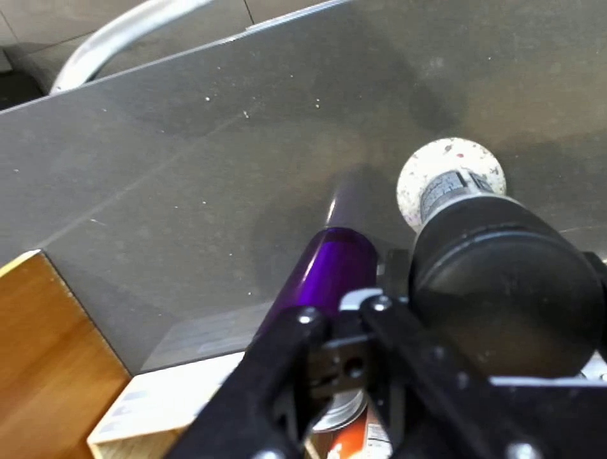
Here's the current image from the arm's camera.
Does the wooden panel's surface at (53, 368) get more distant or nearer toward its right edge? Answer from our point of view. More distant
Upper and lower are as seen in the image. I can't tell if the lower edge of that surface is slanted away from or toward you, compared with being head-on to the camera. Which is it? Toward
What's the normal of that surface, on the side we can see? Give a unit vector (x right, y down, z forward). (0.91, -0.24, -0.34)
